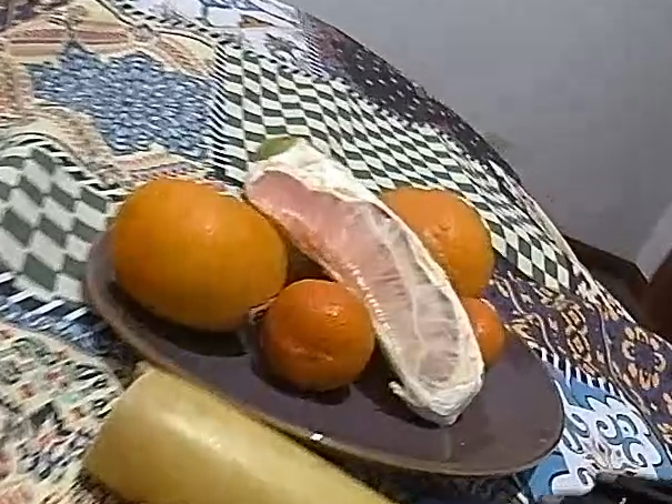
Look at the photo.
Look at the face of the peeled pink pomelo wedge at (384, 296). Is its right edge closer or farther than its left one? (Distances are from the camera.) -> Farther
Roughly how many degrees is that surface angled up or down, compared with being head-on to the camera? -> Up by 30 degrees
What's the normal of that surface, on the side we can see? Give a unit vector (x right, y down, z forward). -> (0.36, -0.52, -0.78)
